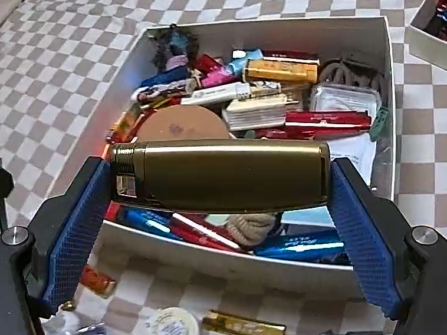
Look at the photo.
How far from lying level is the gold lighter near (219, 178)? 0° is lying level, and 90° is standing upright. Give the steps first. Ends: right (332, 177); left (105, 172)
Axis, left to right (right, down, forward): [1.00, 0.02, -0.10]
Up: [-0.27, -0.47, -0.84]
Result: 11 degrees
